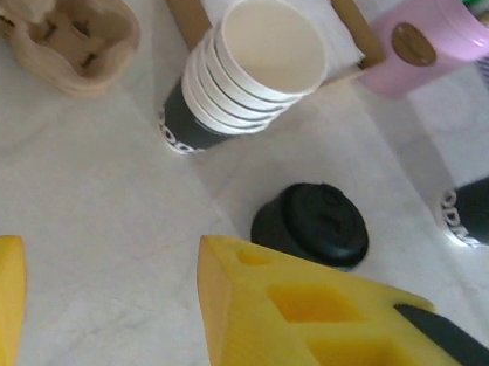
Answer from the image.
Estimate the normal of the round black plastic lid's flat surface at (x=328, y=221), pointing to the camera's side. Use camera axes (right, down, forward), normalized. [0.43, -0.51, -0.74]
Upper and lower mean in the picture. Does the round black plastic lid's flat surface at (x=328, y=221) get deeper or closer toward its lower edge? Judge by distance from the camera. closer
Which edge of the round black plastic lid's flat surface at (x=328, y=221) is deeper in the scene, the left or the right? right
